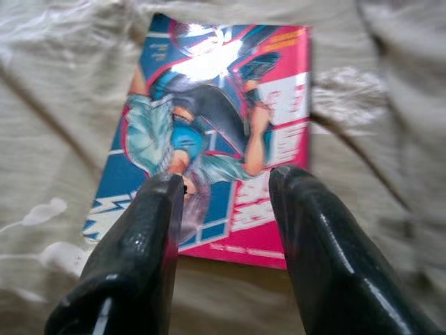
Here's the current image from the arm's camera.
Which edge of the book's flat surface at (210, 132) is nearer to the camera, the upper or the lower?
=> Lower.
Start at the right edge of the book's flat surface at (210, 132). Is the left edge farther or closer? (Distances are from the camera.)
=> Farther.
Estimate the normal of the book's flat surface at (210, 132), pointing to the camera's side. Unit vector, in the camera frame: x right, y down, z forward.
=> (-0.11, -0.37, -0.92)
